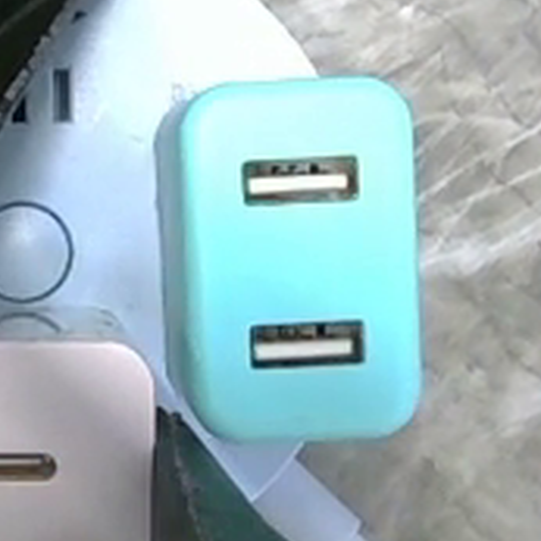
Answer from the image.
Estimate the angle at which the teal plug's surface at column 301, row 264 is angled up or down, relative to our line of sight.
0 deg.
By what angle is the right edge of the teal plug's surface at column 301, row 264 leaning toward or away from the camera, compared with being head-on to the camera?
Away by 8 deg.
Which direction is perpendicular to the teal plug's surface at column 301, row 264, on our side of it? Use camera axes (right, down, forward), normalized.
[0.11, 0.00, -0.99]
